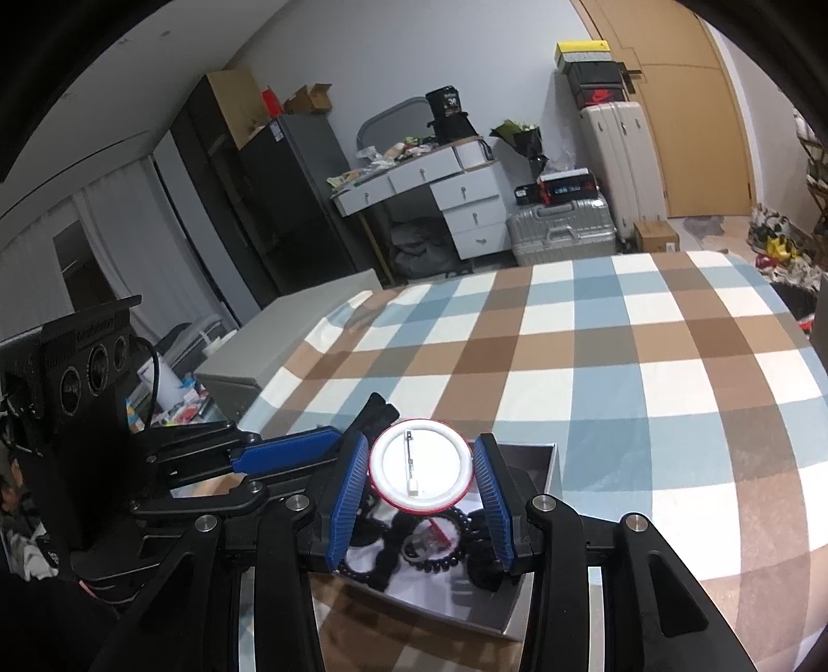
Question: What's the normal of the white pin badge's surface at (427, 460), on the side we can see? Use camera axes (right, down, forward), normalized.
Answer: [-0.01, -0.72, -0.69]

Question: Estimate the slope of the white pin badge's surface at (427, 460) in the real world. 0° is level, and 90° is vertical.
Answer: 26 degrees.

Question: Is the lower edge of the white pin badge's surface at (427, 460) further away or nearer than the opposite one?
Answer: Nearer.

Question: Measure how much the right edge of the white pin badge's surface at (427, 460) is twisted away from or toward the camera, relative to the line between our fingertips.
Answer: 0 degrees.

